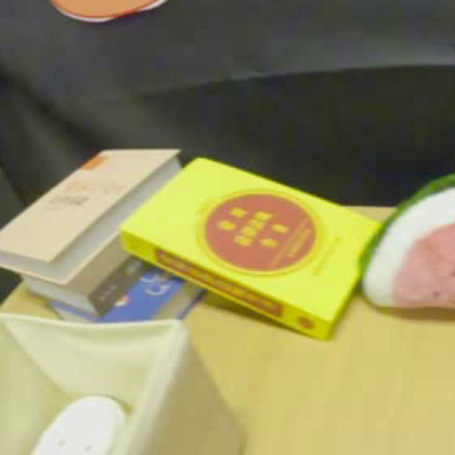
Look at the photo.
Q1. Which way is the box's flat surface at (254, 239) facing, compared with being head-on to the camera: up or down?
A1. Up

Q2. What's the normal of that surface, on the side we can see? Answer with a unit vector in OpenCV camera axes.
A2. (-0.05, -0.72, -0.69)

